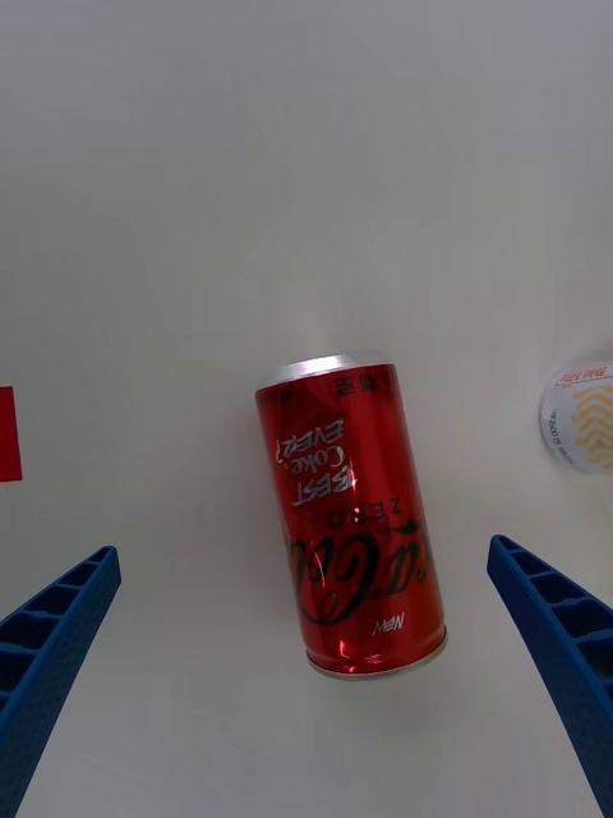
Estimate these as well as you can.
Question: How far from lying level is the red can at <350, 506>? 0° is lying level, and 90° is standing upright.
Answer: 1°.

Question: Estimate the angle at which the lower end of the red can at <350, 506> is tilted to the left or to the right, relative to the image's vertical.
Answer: Right by 9°.

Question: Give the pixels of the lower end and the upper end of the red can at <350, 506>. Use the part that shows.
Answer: <376, 674> and <327, 356>

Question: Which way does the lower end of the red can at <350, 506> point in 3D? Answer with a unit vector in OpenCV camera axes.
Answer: (0.15, 0.99, -0.02)

